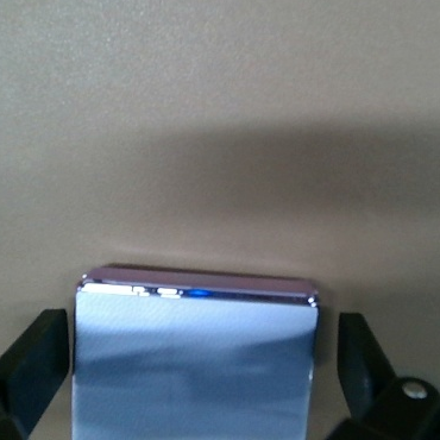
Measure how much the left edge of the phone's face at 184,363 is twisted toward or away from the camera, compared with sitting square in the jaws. away by 1°
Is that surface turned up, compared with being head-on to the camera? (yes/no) no
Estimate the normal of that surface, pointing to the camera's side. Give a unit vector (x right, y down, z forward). [-0.05, 0.24, -0.97]
